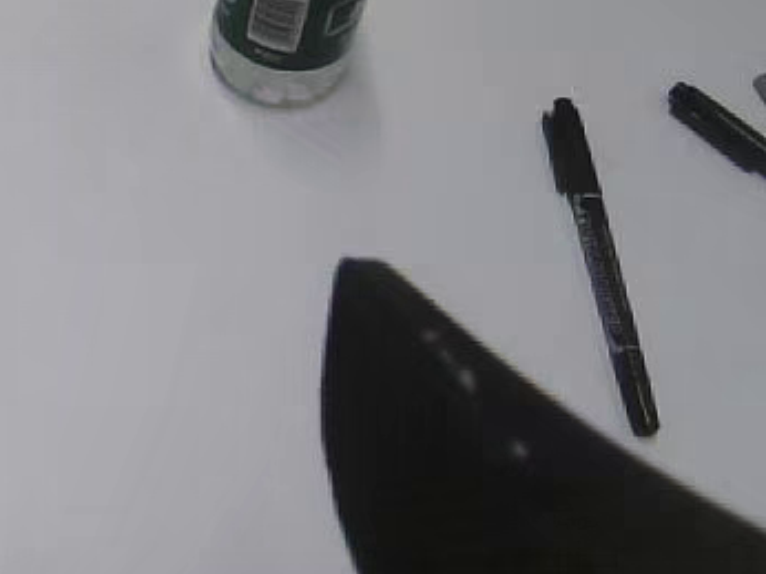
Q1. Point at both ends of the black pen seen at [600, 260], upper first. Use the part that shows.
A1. [554, 99] and [648, 435]

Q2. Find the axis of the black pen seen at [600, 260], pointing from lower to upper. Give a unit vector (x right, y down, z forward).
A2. x=-0.08, y=-0.87, z=0.49

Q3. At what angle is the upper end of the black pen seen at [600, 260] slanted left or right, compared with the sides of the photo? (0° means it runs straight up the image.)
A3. Left by 16 degrees

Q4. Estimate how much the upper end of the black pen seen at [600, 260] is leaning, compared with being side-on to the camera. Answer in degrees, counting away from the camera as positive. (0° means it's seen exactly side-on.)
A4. 30

